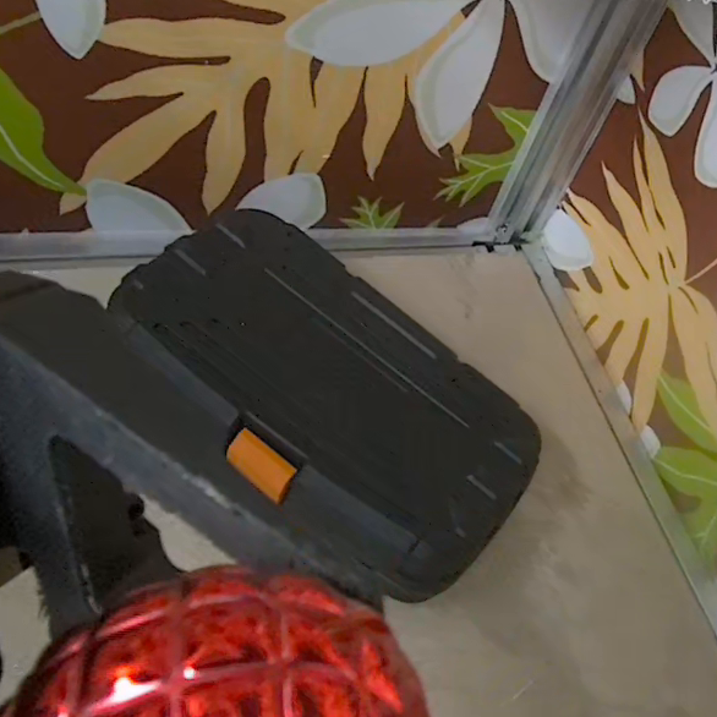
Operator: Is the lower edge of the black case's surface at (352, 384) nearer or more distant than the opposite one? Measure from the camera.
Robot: nearer
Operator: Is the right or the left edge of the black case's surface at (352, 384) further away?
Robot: right
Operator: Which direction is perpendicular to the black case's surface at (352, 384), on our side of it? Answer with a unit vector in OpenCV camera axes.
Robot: [0.25, -0.59, -0.77]
